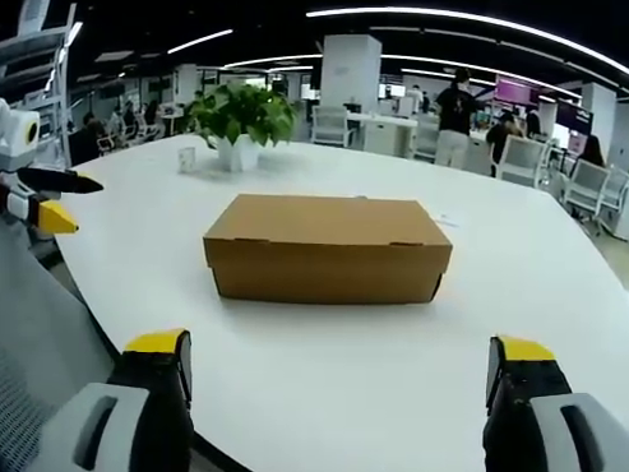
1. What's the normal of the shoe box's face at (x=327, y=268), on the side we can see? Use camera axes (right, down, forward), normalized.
(-0.04, 0.51, -0.86)
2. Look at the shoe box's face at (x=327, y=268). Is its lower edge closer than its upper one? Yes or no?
No.
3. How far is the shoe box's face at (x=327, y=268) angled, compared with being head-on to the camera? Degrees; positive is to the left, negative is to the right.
0
